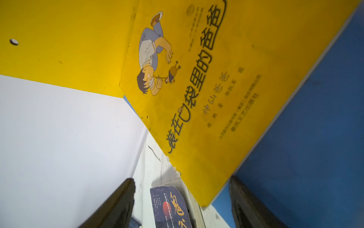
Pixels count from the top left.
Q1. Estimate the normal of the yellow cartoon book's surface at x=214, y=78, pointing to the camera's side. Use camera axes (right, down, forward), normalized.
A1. x=-0.67, y=-0.04, z=-0.75

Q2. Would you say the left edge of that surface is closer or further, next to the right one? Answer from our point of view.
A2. Further.

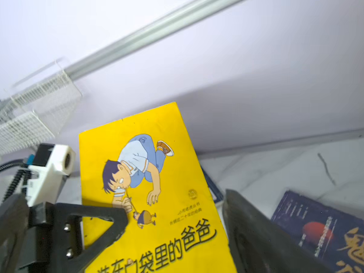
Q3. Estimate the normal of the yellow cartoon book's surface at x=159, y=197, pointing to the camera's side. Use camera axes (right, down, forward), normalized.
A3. x=0.02, y=-0.43, z=-0.90

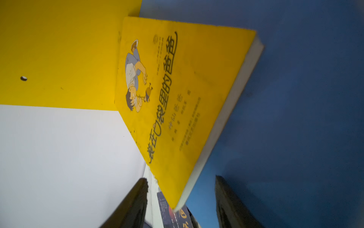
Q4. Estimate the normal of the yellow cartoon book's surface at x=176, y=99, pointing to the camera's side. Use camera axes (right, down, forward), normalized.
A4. x=-0.73, y=0.02, z=-0.68

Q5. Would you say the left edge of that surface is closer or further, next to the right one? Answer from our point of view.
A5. Further.

